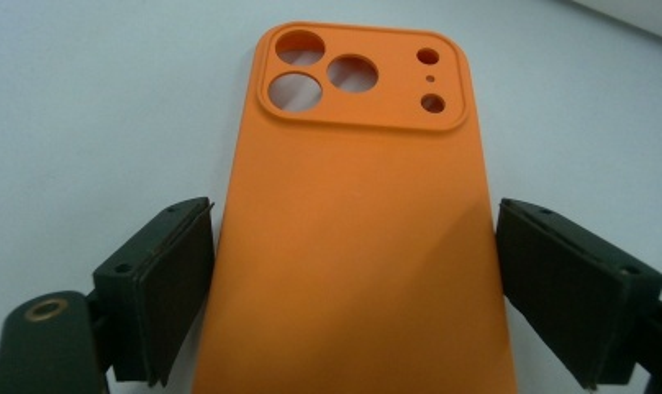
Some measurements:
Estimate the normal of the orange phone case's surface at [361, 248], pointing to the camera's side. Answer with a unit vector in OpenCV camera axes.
x=0.06, y=-0.39, z=-0.92
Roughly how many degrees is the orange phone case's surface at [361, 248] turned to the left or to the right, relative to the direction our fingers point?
Right by 2°.
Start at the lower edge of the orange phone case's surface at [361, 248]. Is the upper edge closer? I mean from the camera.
No.
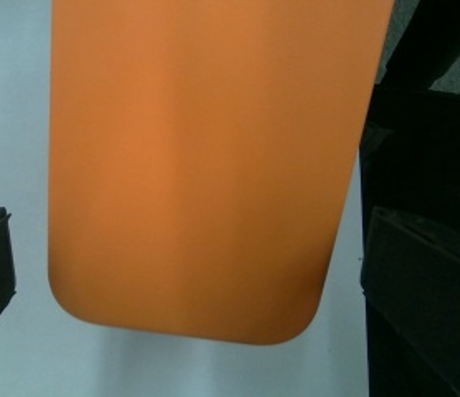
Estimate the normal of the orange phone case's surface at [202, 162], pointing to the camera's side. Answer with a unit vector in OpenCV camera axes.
x=0.11, y=0.24, z=-0.97
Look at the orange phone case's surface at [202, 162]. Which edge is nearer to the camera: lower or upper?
Upper.
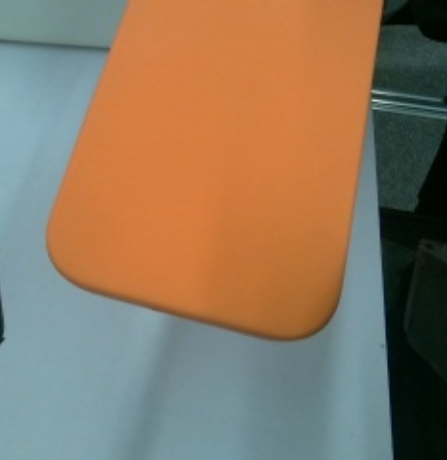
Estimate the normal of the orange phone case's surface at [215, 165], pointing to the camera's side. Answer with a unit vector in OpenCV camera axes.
x=0.13, y=-0.29, z=-0.95
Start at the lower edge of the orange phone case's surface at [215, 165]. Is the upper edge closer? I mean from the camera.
No.
